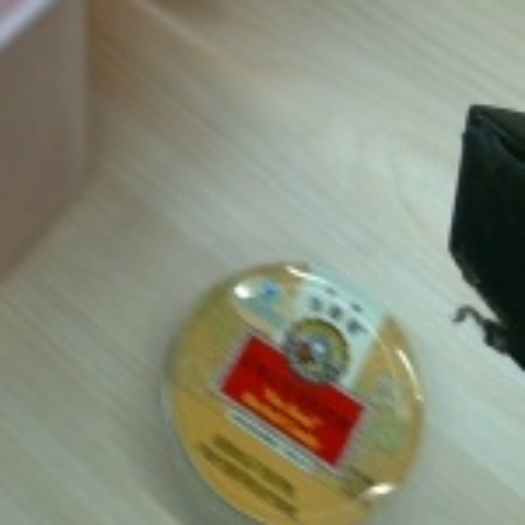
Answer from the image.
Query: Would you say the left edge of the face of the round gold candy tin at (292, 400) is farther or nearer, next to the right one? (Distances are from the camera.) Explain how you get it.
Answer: Normal (right, down, forward): x=0.17, y=-0.26, z=-0.95
Result: nearer
